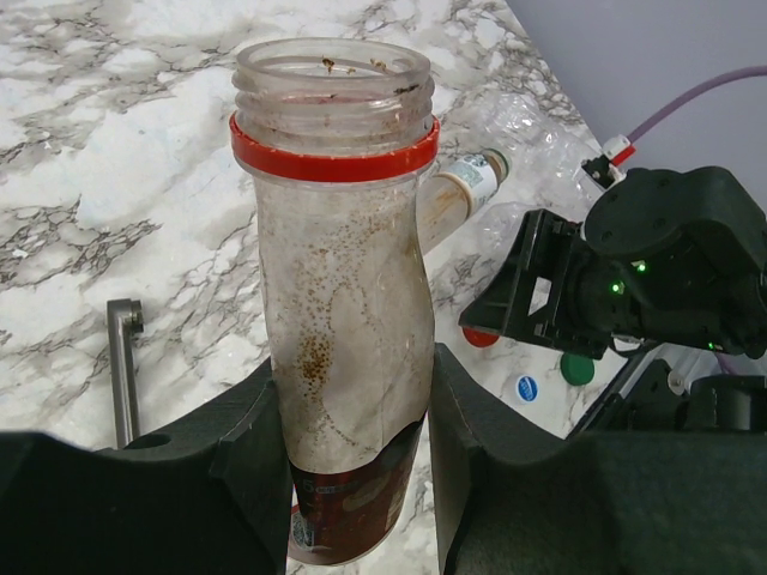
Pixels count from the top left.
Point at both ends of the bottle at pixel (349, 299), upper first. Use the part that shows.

(341, 38) and (358, 561)

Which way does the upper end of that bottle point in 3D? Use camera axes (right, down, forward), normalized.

(0.01, -0.88, -0.47)

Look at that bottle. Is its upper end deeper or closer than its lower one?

Closer

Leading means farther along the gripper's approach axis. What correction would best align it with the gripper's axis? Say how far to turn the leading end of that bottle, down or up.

Turn it 69° down

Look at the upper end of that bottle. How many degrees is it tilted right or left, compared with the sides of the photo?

2° left

